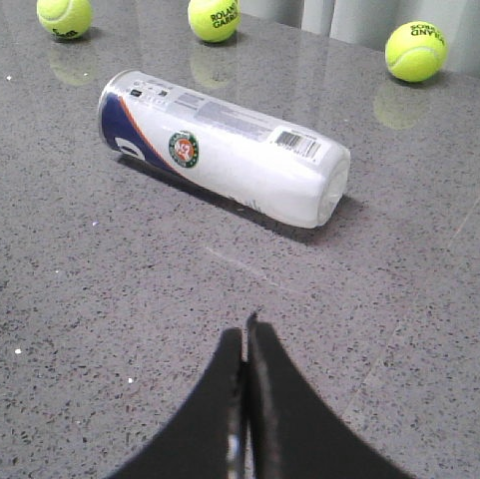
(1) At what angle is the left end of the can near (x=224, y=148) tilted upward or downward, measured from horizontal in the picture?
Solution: Up by 22°
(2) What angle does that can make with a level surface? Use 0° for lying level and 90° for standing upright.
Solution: 1°
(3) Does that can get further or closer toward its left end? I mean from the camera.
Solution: Further
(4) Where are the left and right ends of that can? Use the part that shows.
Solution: (x=100, y=97) and (x=342, y=197)
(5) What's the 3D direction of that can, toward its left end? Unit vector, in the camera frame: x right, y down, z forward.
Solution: (-0.84, -0.41, 0.36)
